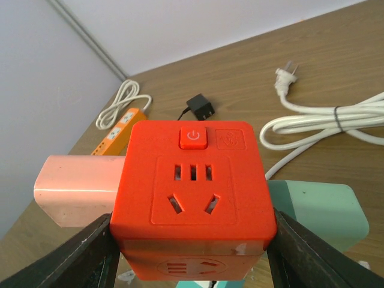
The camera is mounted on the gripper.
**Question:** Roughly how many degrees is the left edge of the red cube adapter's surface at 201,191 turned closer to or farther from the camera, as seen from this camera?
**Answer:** closer by 3 degrees

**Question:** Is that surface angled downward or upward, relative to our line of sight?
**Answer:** up

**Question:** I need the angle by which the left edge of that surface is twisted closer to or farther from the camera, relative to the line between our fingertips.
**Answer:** closer by 2 degrees

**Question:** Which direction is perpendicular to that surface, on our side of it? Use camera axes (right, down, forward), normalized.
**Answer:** (0.02, -0.64, -0.77)

